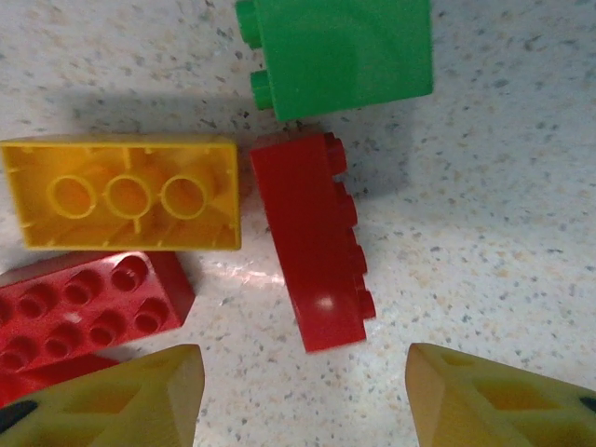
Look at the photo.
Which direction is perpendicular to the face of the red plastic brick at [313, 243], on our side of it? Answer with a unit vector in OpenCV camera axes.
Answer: x=0.01, y=0.33, z=-0.94
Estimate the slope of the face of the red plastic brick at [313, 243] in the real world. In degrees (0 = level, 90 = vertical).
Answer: 1°
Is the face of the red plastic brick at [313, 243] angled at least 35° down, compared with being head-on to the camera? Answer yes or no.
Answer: No
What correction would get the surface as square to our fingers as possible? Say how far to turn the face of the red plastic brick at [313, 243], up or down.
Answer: Turn it down by 6°
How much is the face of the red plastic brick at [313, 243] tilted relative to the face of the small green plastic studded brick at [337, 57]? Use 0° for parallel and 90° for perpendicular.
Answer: 4°
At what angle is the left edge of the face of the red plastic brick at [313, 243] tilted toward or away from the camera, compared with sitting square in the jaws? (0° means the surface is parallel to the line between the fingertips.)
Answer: Toward the camera by 1°
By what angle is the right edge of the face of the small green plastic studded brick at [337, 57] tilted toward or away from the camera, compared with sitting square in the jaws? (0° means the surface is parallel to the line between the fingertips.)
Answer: Away from the camera by 1°
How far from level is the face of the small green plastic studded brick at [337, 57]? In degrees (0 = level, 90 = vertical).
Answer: 4°
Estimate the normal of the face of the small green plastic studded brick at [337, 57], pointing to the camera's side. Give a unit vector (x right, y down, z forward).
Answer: x=0.01, y=0.39, z=-0.92
